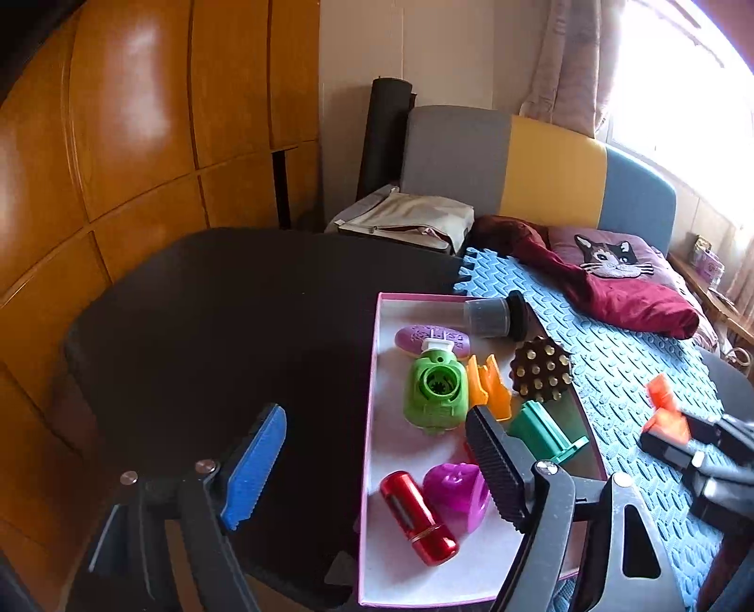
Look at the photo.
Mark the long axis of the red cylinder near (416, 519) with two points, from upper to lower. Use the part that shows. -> (390, 474) and (444, 563)
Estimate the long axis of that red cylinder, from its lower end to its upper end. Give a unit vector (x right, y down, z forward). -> x=-0.44, y=-0.54, z=0.72
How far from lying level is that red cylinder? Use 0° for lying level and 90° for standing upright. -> 2 degrees
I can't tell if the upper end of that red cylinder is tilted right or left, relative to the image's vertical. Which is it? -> Left
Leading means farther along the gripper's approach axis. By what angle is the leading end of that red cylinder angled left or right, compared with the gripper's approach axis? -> 28 degrees left
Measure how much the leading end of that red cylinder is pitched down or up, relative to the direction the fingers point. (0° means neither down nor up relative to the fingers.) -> 26 degrees up
